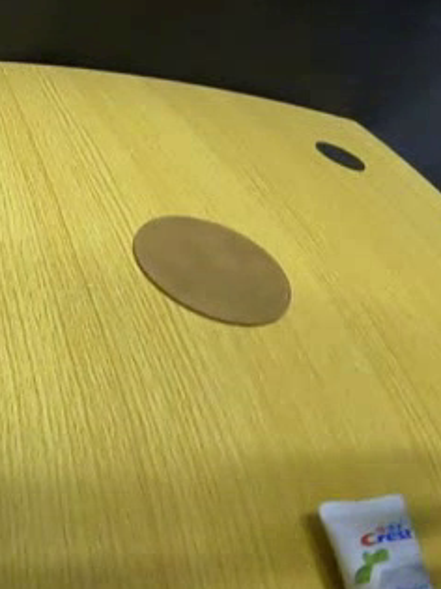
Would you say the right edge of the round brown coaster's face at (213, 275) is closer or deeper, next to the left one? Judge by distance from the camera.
deeper

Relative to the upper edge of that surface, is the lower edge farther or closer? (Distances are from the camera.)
closer

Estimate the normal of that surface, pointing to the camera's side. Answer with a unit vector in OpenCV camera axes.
[0.39, -0.70, -0.60]

